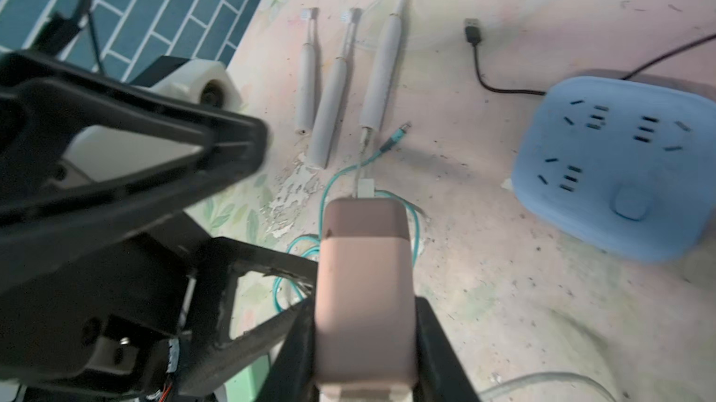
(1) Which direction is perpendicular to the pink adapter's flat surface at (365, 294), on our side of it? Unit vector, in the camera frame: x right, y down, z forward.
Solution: [-0.06, -0.43, -0.90]
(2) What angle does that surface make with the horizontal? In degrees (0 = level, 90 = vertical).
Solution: 33°
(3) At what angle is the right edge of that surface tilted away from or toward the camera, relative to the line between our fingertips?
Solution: Toward by 4°
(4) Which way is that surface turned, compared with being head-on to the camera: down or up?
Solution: Up
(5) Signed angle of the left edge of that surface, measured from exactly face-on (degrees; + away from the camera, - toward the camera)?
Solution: 3
